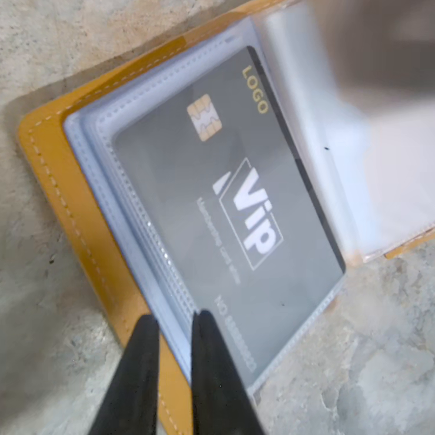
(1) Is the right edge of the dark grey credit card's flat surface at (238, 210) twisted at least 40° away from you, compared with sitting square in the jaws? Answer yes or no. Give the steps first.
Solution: Normal (right, down, forward): (0.54, 0.20, -0.81)
Line between the fingertips: (0.99, -0.02, 0.12)
Result: no
